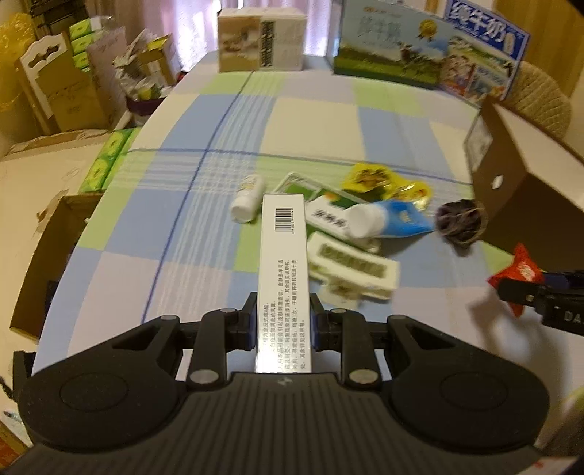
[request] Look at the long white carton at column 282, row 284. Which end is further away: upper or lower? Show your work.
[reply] Ends: upper column 280, row 193; lower column 285, row 374
Axis, lower to upper (right, down, forward): x=-0.04, y=-0.83, z=0.56
Result: The upper end
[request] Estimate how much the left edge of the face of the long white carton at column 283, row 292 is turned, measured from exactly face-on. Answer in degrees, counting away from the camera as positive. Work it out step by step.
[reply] Normal (right, down, forward): x=0.01, y=-0.56, z=-0.83
Result: 1
